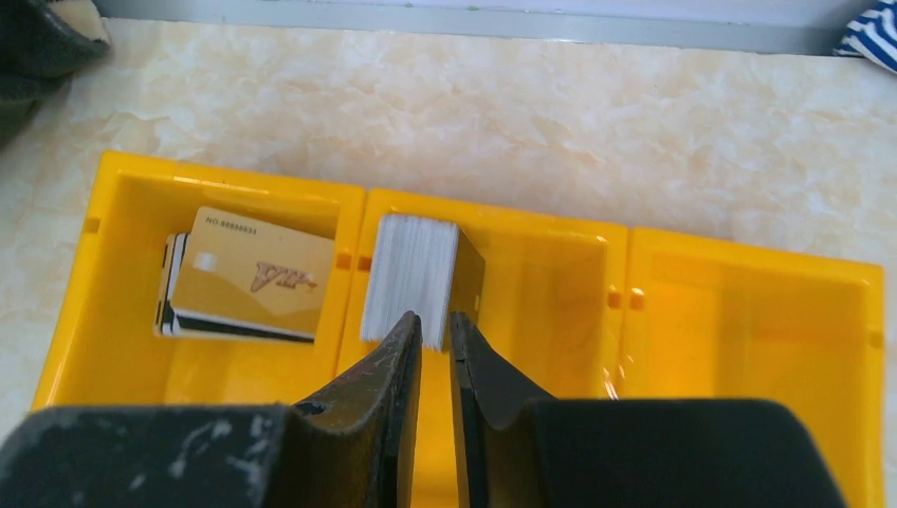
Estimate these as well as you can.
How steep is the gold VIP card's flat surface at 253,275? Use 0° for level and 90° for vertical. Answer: 18°
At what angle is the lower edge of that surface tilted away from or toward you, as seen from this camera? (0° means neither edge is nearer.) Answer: 3° toward me
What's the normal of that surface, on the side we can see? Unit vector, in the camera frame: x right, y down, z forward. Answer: (0.34, -0.09, -0.94)
